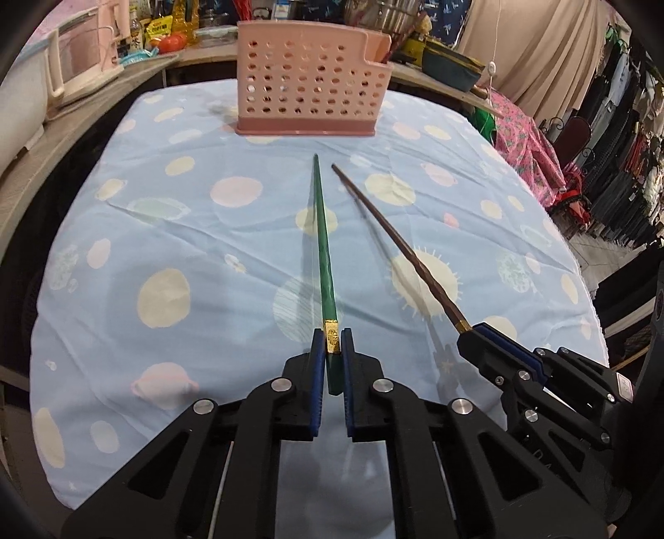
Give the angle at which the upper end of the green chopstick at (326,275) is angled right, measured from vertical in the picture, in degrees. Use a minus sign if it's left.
-6

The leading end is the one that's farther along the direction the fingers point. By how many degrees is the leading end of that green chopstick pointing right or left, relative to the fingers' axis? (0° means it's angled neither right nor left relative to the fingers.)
left by 6 deg

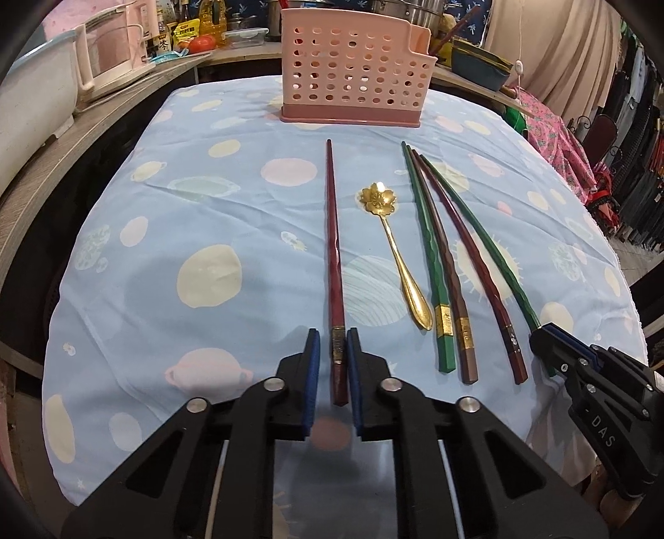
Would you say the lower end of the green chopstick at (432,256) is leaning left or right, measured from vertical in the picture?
right

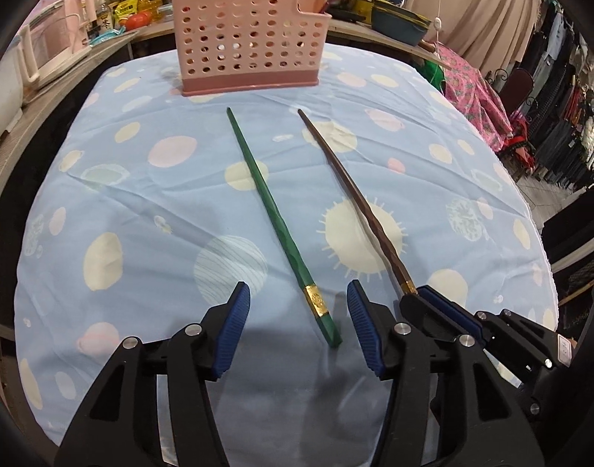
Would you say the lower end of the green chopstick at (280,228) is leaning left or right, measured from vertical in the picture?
right

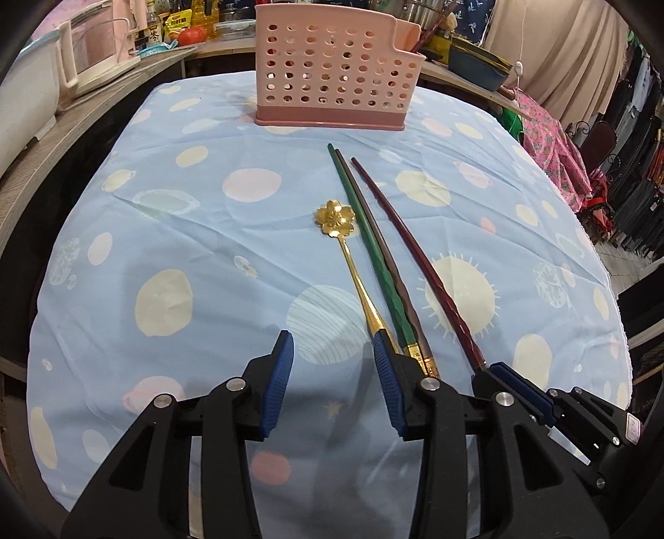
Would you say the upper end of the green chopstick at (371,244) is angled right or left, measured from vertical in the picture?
left

